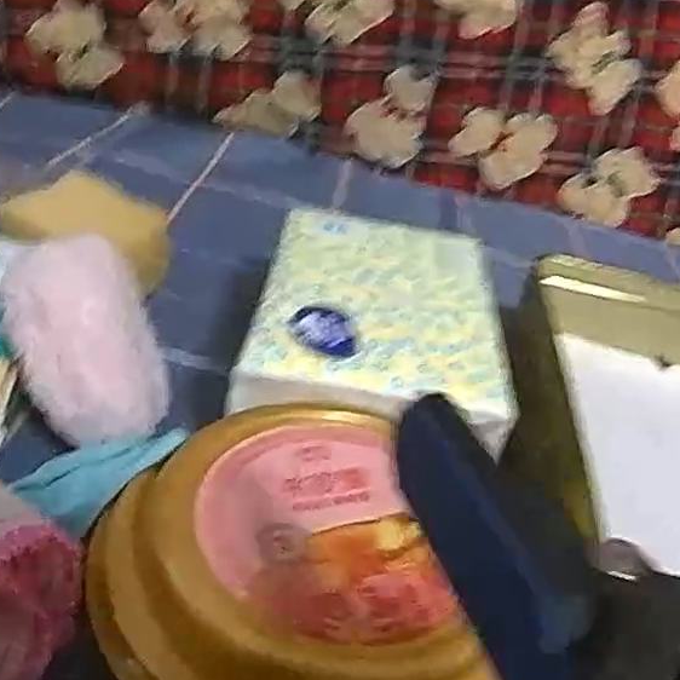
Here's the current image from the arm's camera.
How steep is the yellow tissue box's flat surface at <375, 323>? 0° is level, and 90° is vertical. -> 3 deg.
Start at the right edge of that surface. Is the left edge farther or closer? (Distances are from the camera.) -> Closer.
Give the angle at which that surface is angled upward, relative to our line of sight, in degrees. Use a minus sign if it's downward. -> 57
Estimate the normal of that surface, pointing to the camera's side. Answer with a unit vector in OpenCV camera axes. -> (0.19, -0.80, -0.57)
